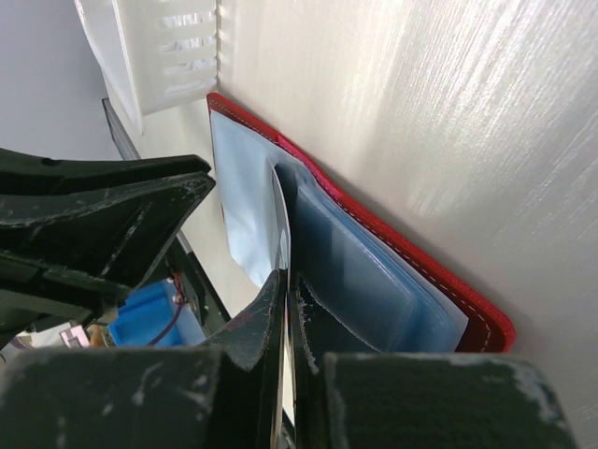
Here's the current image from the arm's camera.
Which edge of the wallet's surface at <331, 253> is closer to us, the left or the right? Right.
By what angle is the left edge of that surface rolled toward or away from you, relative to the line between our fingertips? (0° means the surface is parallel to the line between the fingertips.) 58 degrees away.
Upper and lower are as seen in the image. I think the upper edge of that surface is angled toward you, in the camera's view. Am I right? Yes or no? Yes.
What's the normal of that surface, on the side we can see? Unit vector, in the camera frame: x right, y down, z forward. x=-0.85, y=0.28, z=-0.45
